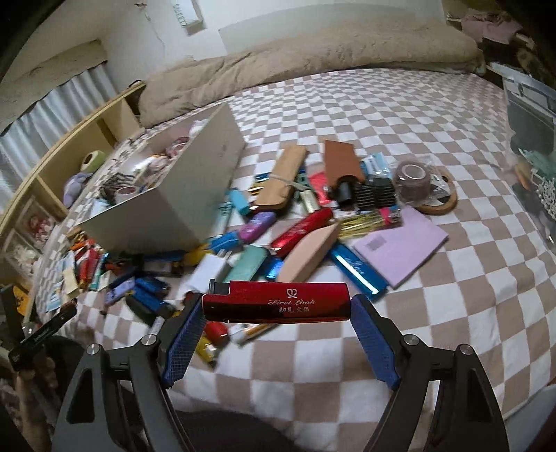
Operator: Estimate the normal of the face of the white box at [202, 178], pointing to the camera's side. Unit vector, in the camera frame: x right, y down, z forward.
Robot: (0.95, -0.13, -0.28)
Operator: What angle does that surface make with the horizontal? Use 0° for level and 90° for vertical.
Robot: 90°
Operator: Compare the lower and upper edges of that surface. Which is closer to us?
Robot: lower
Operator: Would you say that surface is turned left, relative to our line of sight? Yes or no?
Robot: no
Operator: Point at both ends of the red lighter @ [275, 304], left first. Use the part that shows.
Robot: [200, 301] and [350, 302]
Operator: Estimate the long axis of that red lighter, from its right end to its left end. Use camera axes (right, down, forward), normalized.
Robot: (-1.00, -0.02, -0.03)
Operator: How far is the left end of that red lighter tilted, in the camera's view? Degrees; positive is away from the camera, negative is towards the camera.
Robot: -2
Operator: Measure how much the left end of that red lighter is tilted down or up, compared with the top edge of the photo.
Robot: up by 1°
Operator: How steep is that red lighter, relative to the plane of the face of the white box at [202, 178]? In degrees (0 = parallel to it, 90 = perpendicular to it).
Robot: 70°
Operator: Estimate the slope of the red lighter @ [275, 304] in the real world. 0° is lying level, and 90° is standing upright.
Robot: 19°
